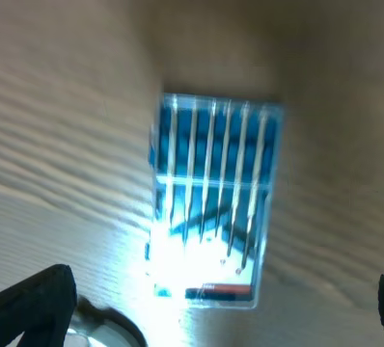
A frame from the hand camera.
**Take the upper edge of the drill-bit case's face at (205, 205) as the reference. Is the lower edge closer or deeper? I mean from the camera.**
Deeper.

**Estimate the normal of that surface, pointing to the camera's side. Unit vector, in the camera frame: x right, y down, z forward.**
[-0.10, 0.29, -0.95]

